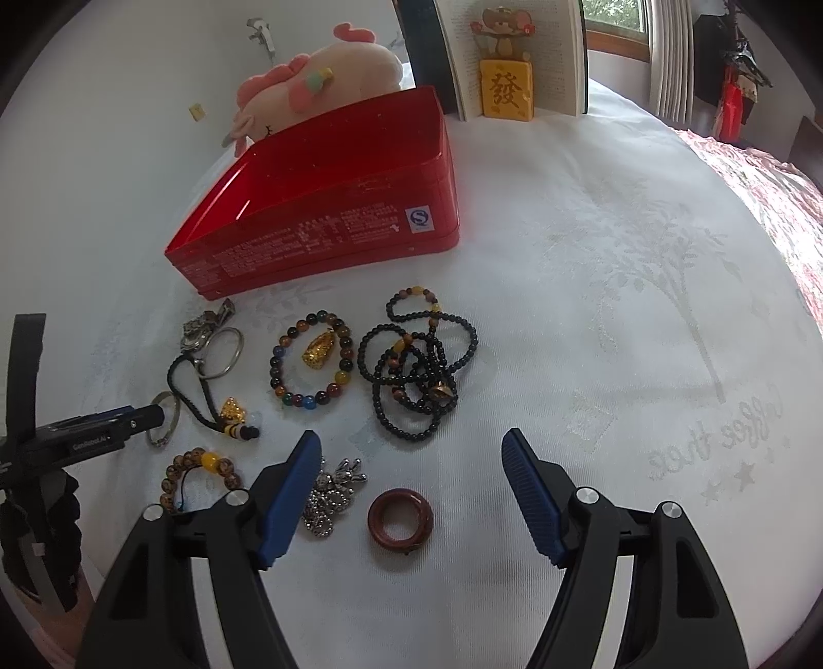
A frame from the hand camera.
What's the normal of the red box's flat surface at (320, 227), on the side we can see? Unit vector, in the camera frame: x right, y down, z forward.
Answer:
[-0.04, 0.82, -0.57]
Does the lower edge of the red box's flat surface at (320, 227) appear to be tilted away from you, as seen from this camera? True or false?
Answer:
True.
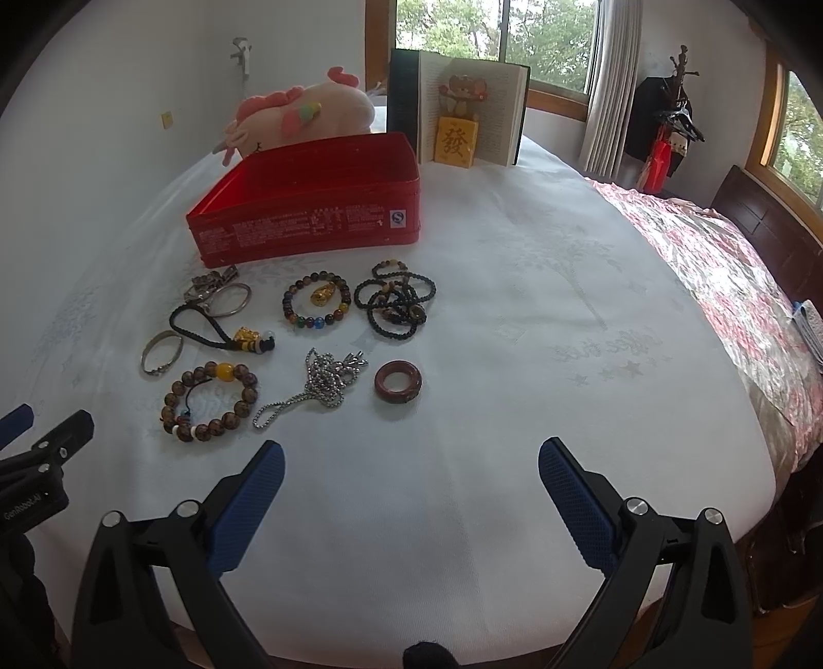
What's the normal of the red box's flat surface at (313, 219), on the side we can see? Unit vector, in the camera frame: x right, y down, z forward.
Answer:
[0.09, 0.73, -0.68]
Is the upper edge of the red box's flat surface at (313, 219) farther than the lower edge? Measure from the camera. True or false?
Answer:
False.
